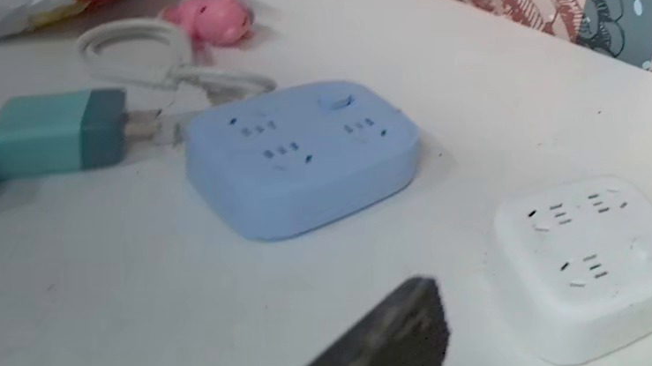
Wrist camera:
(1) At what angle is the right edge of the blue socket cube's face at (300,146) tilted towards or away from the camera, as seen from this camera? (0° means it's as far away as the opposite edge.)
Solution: 0°
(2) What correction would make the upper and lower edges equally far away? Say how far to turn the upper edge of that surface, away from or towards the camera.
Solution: turn it towards the camera by 57°
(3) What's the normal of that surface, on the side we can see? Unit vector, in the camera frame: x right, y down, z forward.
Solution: [0.00, -0.81, -0.59]
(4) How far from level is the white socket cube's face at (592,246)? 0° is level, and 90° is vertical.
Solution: 0°
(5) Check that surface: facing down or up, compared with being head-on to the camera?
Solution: up
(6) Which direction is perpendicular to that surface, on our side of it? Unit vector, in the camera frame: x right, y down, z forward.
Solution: [0.01, -0.81, -0.59]
